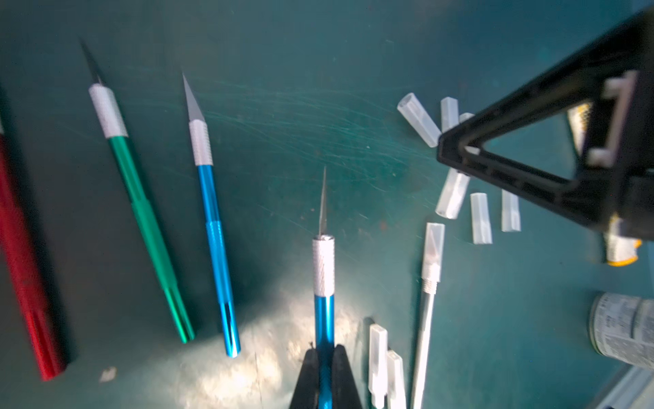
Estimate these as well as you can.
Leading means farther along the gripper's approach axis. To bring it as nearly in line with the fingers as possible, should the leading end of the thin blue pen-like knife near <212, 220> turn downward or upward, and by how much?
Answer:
Turn it downward by 67 deg.
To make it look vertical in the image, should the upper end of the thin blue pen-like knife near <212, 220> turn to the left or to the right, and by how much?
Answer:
Turn it to the right by 9 deg.
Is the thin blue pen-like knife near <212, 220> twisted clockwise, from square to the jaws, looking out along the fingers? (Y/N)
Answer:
N
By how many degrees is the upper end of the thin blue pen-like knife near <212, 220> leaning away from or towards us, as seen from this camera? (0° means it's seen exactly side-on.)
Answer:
0 deg.
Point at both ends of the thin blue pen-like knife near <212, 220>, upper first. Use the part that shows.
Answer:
<190, 74> and <234, 357>
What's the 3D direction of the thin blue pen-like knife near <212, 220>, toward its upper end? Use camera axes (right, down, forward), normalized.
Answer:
[-0.14, -0.99, -0.01]
